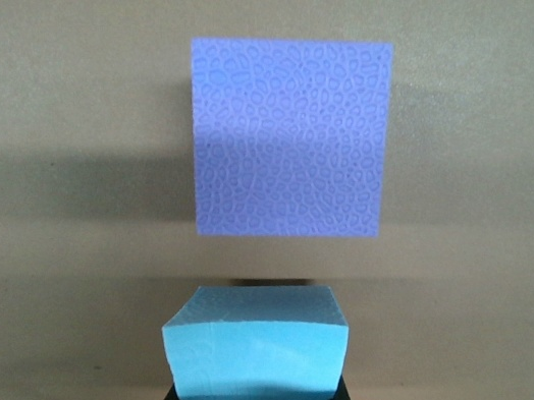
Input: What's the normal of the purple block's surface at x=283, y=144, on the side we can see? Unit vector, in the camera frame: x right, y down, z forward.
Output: x=-0.02, y=0.17, z=-0.99
